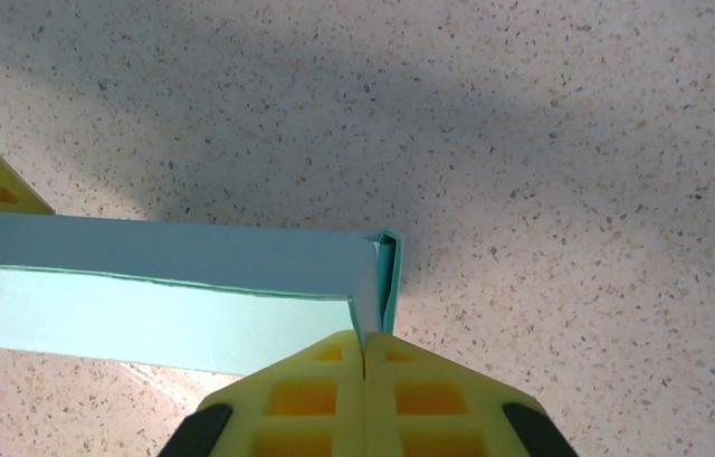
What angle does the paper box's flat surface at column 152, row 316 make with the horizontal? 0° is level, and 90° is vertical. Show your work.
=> Normal (right, down, forward): x=-0.16, y=0.61, z=-0.77
Up: x=-0.16, y=-0.04, z=-0.99
Result: 40 degrees
